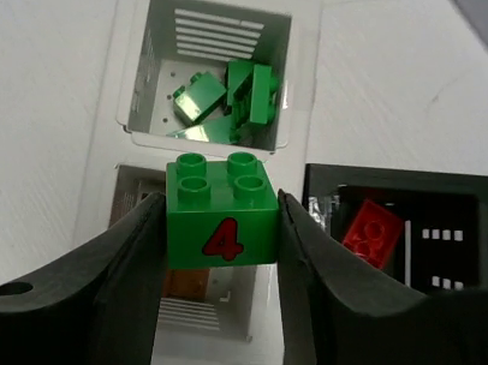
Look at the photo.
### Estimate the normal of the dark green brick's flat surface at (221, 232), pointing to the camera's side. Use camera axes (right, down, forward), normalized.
x=0.15, y=0.44, z=-0.88

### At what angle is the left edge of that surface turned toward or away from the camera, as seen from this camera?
7 deg toward

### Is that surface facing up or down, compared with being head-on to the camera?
down

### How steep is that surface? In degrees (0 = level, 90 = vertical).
31 deg

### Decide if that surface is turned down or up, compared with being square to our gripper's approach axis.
up

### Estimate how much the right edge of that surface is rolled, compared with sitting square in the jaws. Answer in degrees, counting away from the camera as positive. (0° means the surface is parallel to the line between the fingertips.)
9

